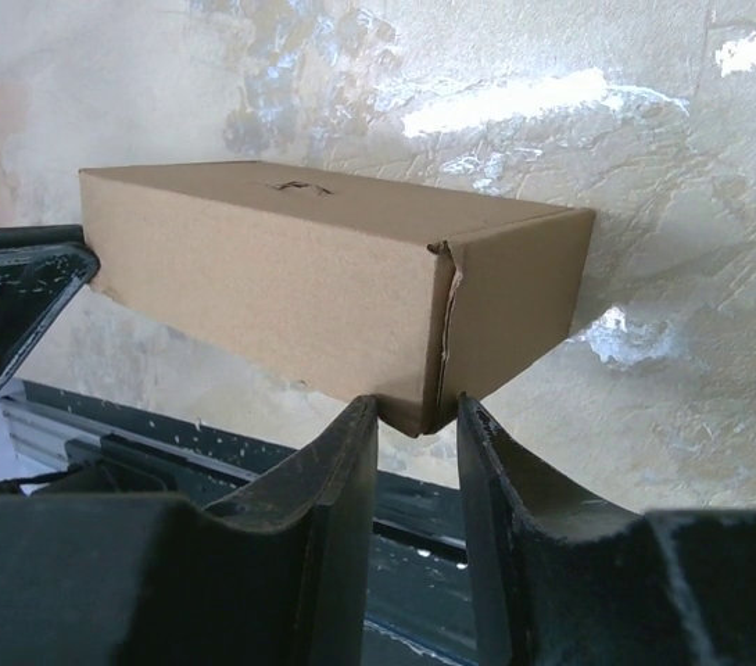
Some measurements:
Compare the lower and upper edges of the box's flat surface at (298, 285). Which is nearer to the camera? upper
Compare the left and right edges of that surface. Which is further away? left
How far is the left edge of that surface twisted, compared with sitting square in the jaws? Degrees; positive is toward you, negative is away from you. -36
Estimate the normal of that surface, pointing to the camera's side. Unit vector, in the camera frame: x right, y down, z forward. x=-0.66, y=0.22, z=-0.72
